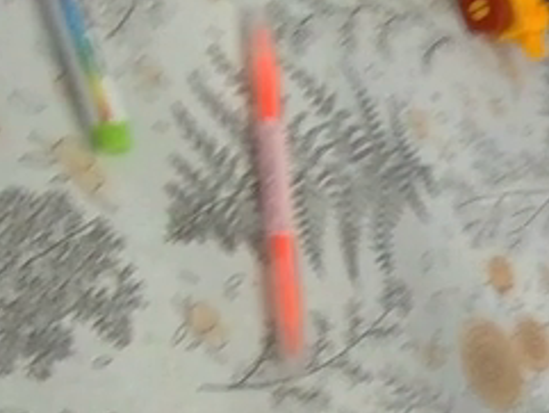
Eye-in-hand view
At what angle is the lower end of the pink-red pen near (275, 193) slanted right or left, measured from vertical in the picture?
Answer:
Right by 5°.
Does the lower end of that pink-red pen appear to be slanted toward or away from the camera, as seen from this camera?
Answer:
Toward.
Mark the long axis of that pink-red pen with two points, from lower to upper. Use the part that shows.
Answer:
(291, 357) and (258, 19)
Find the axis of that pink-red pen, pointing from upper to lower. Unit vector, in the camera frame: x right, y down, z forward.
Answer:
[0.04, 0.88, -0.47]
